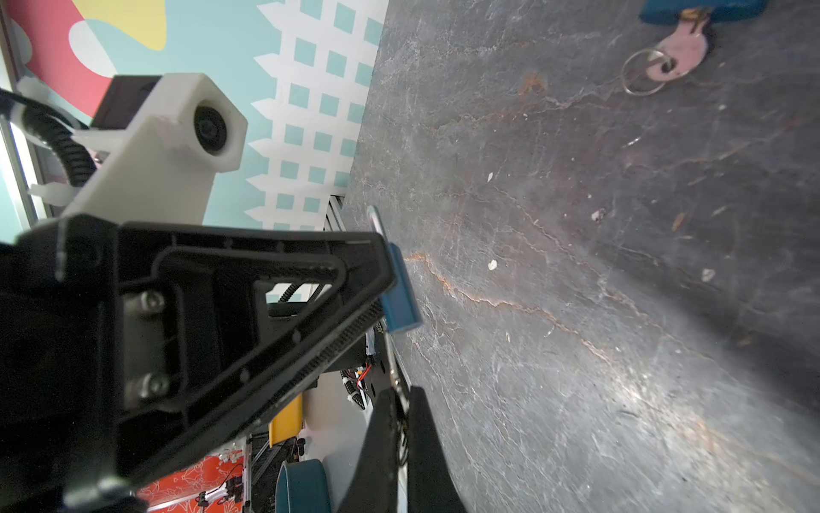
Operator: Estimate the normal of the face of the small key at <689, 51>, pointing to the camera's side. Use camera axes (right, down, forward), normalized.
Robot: (-0.89, -0.01, -0.45)
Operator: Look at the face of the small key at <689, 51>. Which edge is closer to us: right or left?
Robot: Right
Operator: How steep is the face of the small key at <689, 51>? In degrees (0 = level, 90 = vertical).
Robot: 5°
